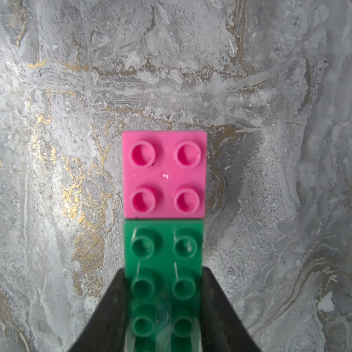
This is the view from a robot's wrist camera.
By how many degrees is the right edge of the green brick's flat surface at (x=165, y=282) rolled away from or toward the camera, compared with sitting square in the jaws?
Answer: away from the camera by 2 degrees
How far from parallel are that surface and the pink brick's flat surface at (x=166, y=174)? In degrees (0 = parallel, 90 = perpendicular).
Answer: 2 degrees
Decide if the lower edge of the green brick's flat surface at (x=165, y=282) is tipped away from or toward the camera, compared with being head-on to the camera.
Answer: away from the camera
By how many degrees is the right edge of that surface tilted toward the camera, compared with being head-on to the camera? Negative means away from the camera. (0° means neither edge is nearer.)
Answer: -2
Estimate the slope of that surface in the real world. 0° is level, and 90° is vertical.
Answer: 8 degrees
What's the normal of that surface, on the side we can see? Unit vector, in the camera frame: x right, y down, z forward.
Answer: (0.08, 0.11, -0.99)
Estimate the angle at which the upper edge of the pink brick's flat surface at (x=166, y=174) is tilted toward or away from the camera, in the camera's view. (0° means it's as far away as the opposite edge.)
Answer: toward the camera by 5 degrees
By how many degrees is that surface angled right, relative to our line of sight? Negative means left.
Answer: 1
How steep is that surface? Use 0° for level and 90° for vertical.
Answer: 9 degrees
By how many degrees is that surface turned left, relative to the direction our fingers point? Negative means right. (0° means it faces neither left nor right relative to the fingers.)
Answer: -1
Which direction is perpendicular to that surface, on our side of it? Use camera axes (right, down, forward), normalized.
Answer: (0.06, 0.09, -0.99)
